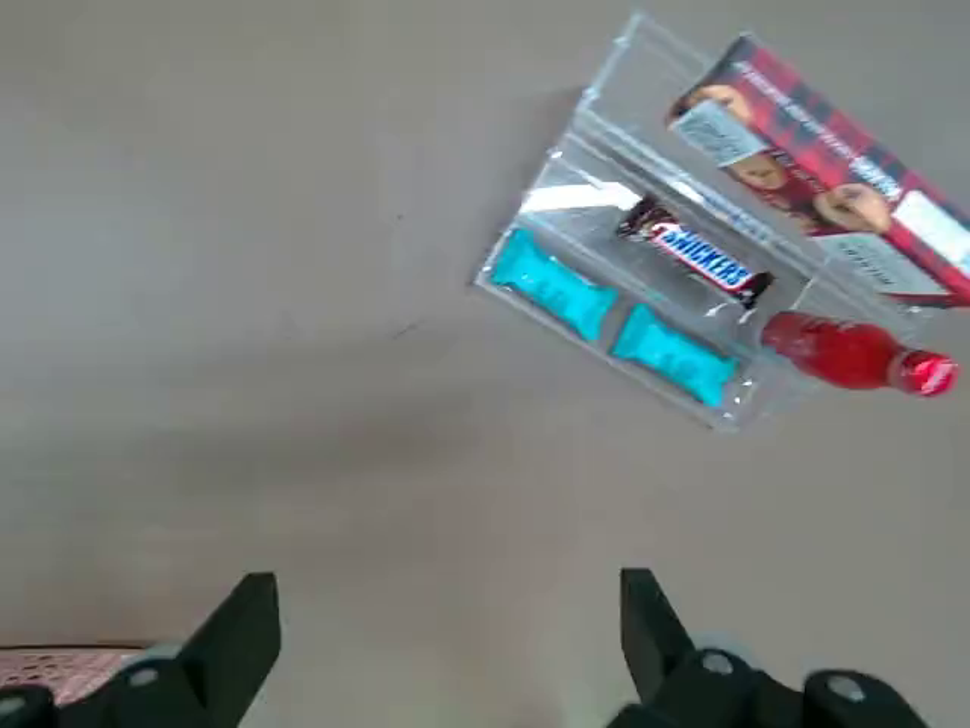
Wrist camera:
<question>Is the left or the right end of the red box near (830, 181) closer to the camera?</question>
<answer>left</answer>
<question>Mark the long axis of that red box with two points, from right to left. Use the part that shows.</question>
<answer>(968, 304) and (704, 68)</answer>
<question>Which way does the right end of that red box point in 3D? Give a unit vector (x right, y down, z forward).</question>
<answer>[0.79, 0.60, 0.12]</answer>
